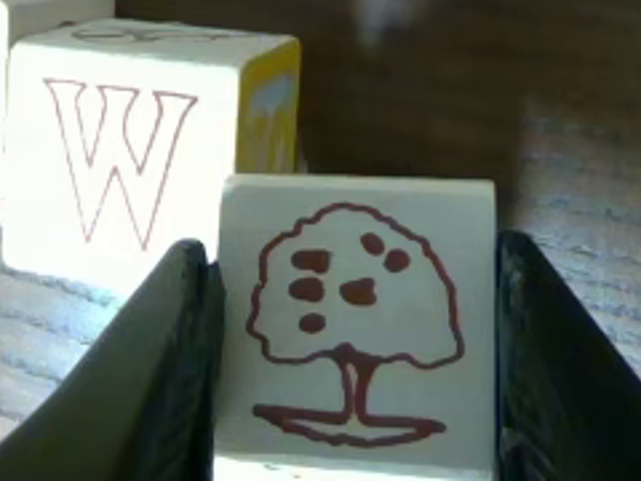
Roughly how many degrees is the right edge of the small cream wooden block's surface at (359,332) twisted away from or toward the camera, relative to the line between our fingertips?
toward by 4°

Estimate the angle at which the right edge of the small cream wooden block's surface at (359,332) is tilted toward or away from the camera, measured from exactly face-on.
toward by 3°

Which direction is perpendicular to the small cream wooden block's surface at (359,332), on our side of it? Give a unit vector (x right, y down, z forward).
x=-0.09, y=-0.07, z=-0.99

